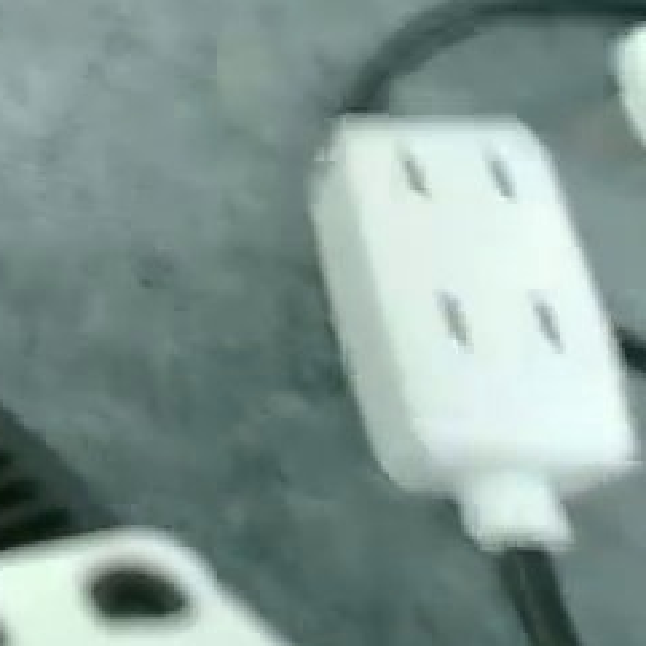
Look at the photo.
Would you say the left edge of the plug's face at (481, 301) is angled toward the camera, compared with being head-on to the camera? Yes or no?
Yes.
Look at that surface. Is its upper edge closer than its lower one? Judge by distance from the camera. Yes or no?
No.
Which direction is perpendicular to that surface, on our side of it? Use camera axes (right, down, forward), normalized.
x=0.21, y=-0.32, z=-0.93
